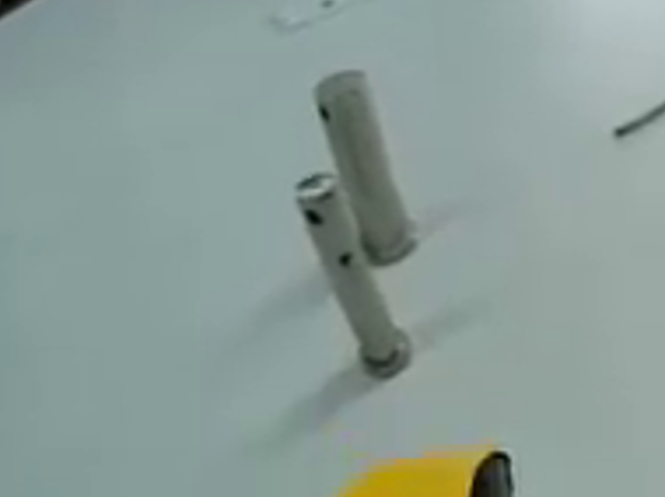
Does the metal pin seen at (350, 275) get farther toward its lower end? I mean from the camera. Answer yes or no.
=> Yes
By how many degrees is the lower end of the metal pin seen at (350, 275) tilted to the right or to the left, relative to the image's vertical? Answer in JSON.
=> {"direction": "right", "degrees": 23}
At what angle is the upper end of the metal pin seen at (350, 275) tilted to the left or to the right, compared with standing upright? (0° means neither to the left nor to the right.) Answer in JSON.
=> {"direction": "none", "degrees": 0}
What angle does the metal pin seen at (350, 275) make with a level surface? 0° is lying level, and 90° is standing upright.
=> 89°
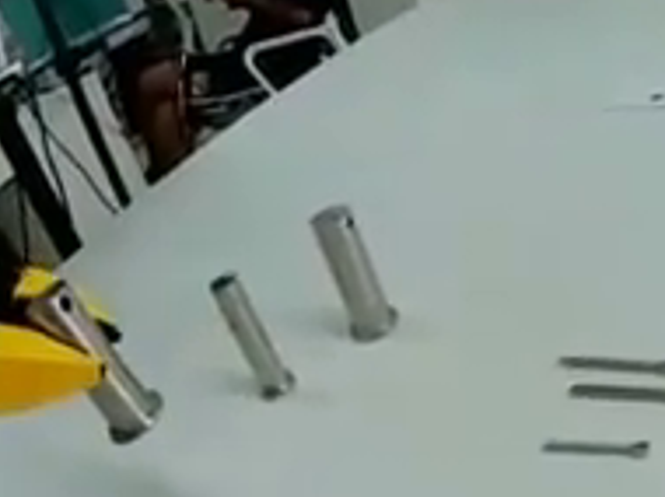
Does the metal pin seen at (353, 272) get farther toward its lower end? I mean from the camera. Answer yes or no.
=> Yes
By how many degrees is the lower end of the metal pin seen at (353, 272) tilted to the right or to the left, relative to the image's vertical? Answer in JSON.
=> {"direction": "right", "degrees": 23}
